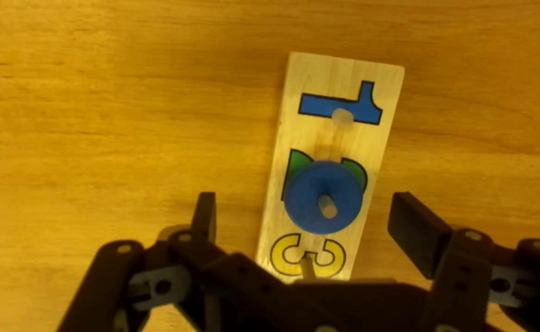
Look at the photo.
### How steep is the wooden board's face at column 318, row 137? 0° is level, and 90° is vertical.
1 deg

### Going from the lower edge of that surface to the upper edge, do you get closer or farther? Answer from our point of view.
Closer

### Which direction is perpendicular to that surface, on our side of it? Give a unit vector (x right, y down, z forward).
[0.06, 0.29, -0.96]

